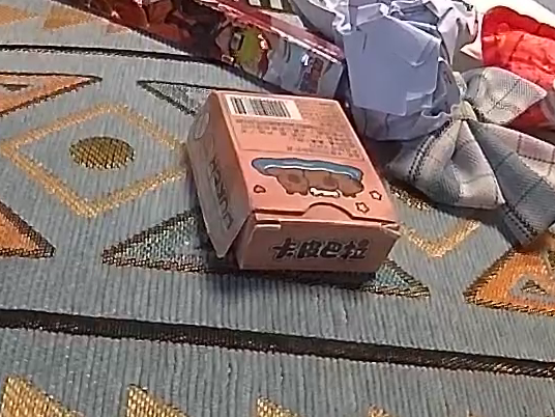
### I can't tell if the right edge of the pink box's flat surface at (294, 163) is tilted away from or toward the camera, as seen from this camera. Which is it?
away from the camera

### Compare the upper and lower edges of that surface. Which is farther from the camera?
the upper edge

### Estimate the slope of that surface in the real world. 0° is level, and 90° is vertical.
1 deg

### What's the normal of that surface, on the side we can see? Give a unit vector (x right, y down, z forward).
[0.25, -0.74, -0.63]

